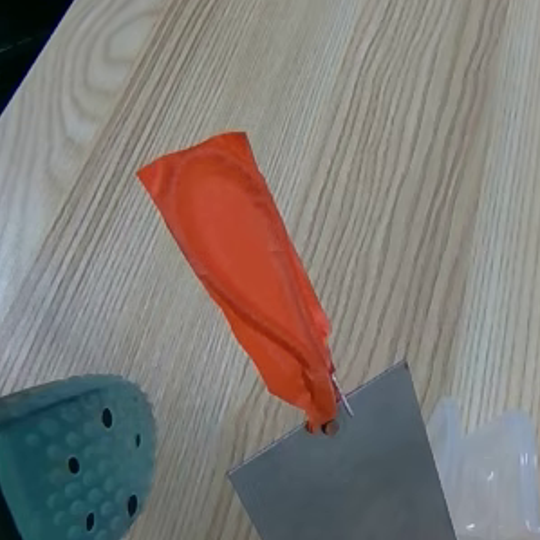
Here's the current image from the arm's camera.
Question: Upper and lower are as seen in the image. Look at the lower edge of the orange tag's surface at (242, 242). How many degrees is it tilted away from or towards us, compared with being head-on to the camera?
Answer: 0 deg.

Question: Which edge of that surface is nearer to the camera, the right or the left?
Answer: Left.

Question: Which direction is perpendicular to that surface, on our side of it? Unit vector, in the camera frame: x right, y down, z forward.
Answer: (0.35, 0.03, -0.94)

